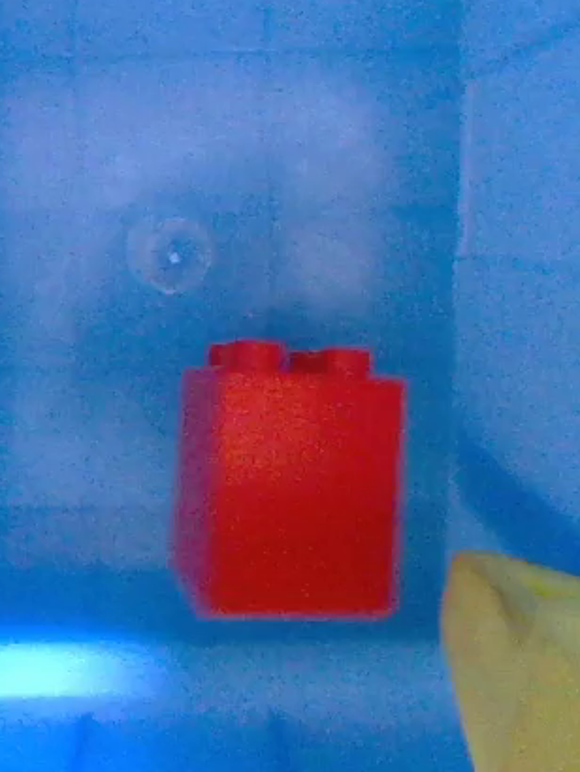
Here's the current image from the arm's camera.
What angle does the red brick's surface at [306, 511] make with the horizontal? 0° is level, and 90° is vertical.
11 degrees
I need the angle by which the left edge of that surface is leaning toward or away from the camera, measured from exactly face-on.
11 degrees toward the camera
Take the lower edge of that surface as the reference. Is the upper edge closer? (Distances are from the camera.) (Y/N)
Y
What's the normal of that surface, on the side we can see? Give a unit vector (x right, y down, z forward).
[0.17, 0.09, -0.98]
